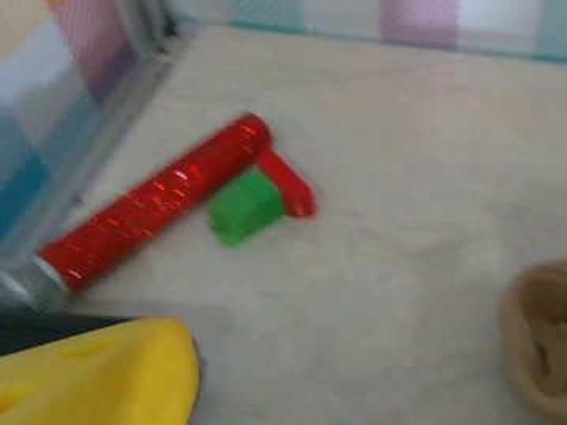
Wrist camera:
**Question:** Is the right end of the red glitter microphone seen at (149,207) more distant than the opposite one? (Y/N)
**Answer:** Y

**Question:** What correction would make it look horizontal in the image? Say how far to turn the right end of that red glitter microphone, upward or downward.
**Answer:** Turn it down by 35 degrees.

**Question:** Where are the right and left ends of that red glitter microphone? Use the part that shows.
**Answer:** (266,125) and (4,309)

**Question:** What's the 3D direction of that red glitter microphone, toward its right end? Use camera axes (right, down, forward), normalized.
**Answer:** (0.71, -0.61, 0.35)

